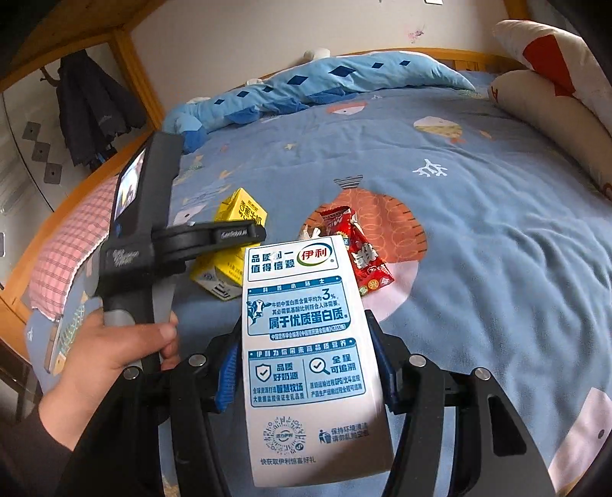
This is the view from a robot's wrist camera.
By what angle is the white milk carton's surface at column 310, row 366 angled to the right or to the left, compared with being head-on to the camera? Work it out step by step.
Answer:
Normal (right, down, forward): [-0.07, -0.64, -0.77]
Result: to the left by 3°
